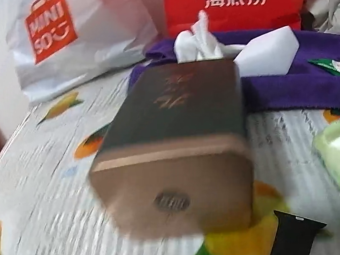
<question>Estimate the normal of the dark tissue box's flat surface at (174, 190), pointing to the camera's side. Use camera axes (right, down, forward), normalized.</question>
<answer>x=-0.12, y=0.51, z=-0.85</answer>
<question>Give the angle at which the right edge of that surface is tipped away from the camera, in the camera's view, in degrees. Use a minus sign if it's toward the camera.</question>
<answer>-6</answer>
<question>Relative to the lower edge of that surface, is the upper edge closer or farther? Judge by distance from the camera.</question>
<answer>closer</answer>
